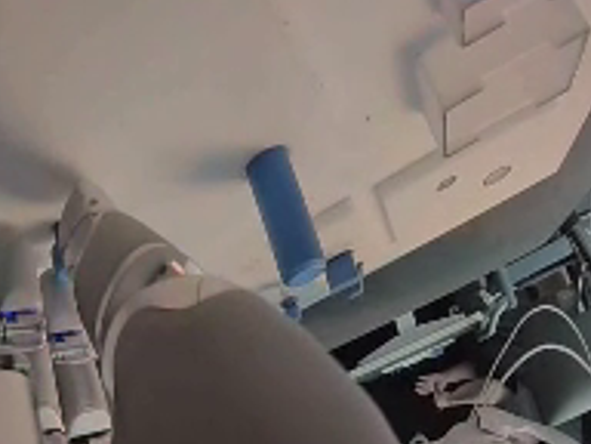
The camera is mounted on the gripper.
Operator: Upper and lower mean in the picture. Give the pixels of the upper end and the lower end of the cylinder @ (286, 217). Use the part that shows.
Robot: (262, 152) and (308, 282)
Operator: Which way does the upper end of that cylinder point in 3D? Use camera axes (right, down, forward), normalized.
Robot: [-0.37, -0.83, 0.41]
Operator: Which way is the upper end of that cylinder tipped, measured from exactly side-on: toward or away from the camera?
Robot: Away.
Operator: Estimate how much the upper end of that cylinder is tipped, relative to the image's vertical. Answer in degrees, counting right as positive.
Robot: -19
